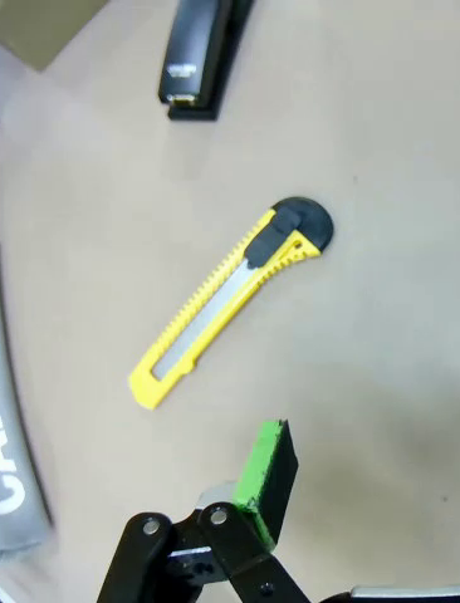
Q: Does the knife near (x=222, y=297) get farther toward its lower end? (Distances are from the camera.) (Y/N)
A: Y
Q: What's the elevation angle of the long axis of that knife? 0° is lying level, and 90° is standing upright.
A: 5°
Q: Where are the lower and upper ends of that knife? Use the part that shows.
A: (x=135, y=400) and (x=315, y=200)
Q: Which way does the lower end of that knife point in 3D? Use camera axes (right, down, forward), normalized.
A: x=-0.67, y=0.72, z=0.17
